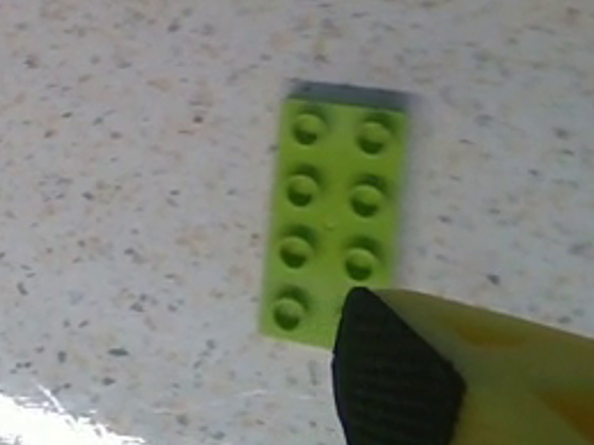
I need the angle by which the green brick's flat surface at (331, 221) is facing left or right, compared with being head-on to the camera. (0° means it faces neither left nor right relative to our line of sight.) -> 6° left
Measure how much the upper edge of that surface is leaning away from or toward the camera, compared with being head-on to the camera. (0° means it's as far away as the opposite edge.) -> 7° toward the camera
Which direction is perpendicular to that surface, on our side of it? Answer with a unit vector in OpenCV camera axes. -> x=-0.14, y=0.12, z=-0.98
